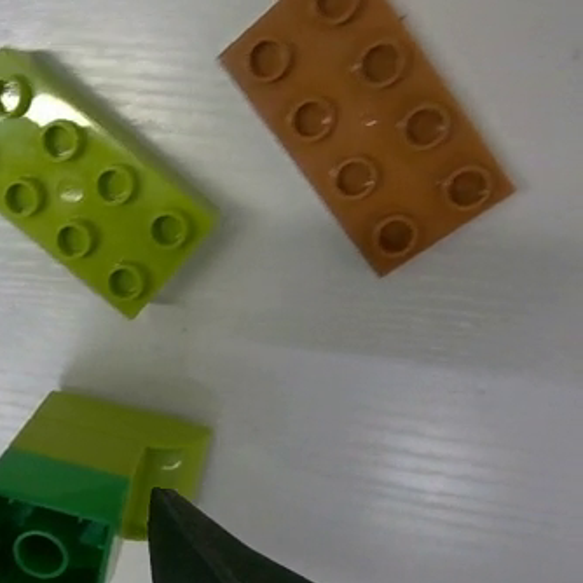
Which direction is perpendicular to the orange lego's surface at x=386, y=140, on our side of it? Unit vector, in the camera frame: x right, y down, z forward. (0.04, 0.25, -0.97)
